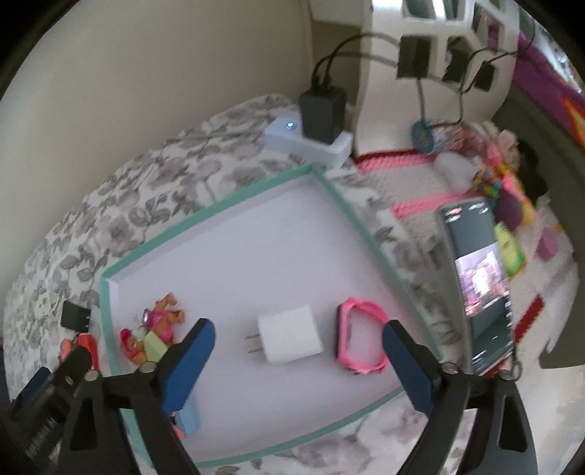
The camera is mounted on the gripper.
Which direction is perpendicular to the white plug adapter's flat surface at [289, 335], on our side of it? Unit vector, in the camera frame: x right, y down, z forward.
[-0.09, -0.49, -0.87]
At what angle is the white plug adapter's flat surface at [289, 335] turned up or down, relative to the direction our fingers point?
39° up.
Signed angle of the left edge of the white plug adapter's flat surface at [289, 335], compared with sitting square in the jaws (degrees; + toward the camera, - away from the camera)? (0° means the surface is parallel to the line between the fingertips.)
-5
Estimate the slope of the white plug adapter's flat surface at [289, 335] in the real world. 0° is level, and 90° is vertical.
1°.
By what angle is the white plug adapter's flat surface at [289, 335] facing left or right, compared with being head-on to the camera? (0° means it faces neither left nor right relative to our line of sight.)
6° left.
